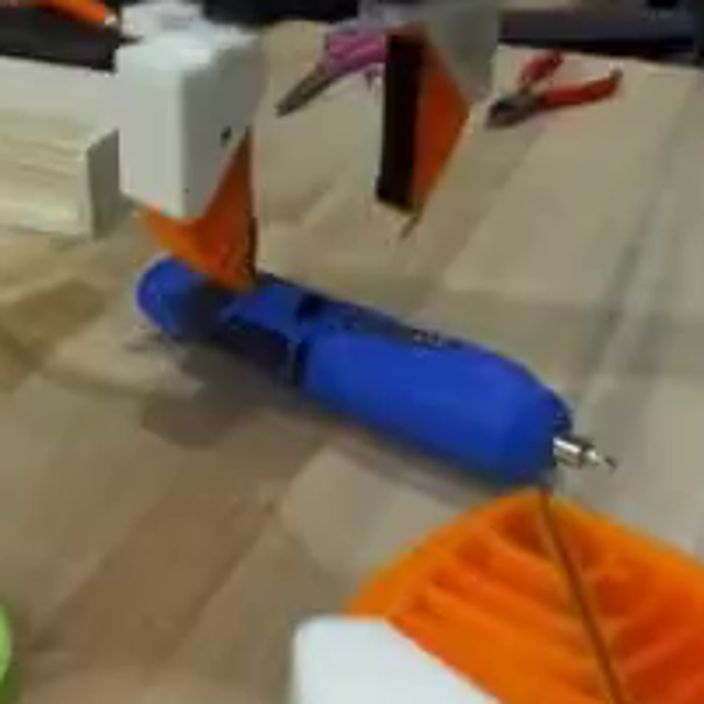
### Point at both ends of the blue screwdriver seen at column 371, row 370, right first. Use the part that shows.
column 610, row 465 and column 140, row 279

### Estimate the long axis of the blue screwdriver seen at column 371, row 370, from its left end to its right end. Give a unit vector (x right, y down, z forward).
(0.79, 0.31, -0.52)

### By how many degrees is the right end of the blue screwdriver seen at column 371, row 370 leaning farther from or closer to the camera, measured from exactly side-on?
closer to the camera by 32 degrees

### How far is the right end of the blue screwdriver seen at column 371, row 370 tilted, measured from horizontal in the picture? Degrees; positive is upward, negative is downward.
-22

